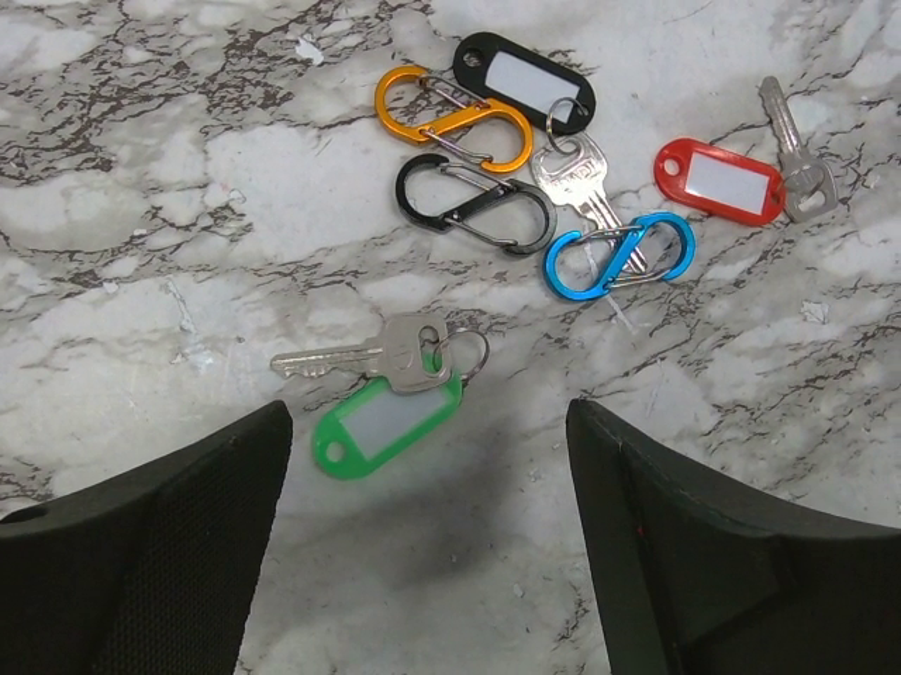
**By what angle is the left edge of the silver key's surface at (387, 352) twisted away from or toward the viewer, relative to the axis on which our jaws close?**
toward by 6°

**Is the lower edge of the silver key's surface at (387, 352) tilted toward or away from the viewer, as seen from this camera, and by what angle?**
toward by 8°

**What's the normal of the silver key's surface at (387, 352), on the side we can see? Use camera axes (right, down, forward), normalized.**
x=0.10, y=-0.17, z=-0.98

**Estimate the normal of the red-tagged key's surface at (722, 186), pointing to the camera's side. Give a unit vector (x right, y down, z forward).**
x=0.11, y=0.00, z=-0.99

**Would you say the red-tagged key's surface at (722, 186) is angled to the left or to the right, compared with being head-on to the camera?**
right

